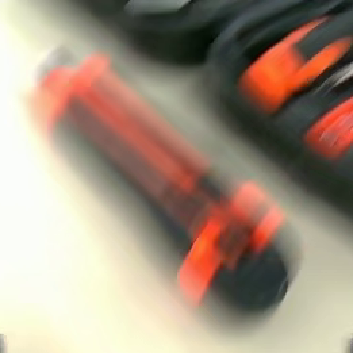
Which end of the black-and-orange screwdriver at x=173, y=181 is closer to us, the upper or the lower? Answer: The lower end
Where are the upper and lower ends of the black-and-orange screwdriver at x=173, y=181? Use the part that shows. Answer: x=54, y=55 and x=282, y=298
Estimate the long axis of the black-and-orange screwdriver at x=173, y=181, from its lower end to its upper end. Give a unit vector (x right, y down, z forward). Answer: (-0.58, -0.59, 0.56)
